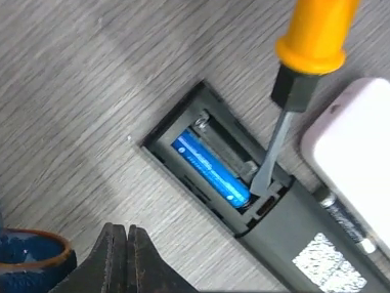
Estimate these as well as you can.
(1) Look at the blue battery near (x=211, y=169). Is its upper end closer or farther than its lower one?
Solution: Closer
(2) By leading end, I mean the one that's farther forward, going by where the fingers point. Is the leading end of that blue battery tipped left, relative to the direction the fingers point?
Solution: Yes
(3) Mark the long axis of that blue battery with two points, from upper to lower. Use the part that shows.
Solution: (x=178, y=136) and (x=245, y=204)
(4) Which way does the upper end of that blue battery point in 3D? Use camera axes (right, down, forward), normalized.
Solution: (-0.68, -0.69, -0.25)
